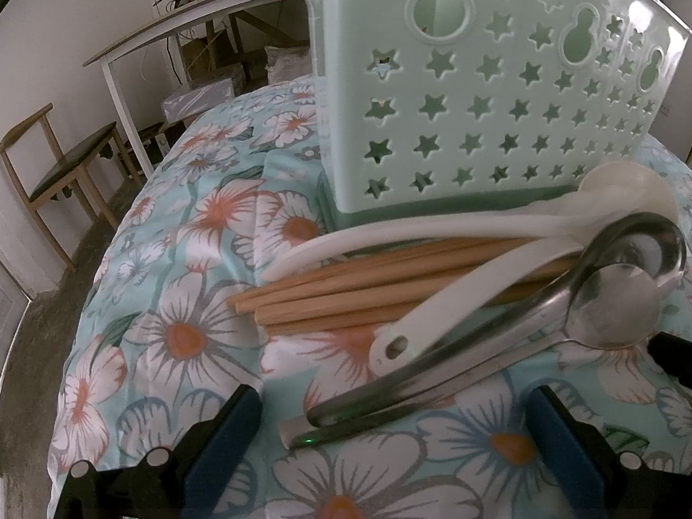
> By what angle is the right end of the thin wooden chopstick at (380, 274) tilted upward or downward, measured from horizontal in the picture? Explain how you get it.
Ends: right (529, 245); left (233, 308)
Result: 12 degrees up.
